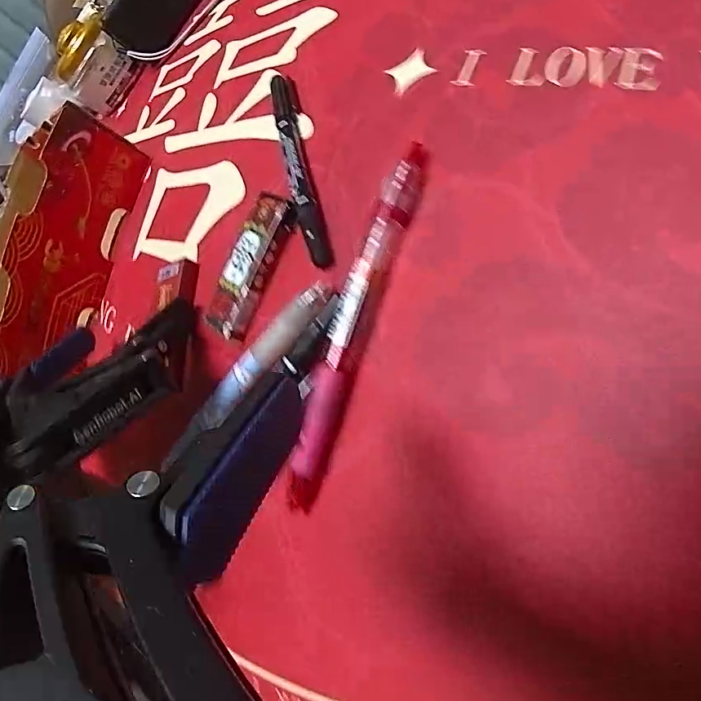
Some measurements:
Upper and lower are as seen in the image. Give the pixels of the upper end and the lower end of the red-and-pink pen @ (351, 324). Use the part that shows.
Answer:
(418, 143) and (296, 507)
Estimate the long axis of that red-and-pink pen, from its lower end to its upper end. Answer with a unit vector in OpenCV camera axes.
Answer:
[0.32, -0.95, 0.05]
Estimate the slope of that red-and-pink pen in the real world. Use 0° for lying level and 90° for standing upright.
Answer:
3°
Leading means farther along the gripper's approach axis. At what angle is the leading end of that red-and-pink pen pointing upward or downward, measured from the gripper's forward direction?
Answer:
53° upward
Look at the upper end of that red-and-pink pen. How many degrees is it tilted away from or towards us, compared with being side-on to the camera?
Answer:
7° away from us
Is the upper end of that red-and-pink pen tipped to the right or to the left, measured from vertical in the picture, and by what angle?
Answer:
18° to the right
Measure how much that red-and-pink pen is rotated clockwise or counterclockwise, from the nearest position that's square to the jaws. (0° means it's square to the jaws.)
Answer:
18° clockwise
